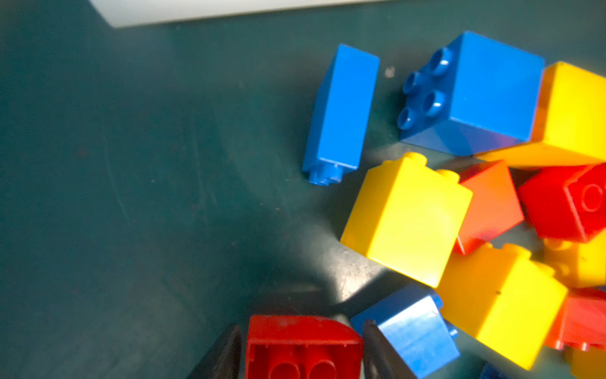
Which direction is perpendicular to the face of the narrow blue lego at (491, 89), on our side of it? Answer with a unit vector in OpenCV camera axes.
(0.15, 0.02, -0.99)
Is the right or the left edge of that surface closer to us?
Left.
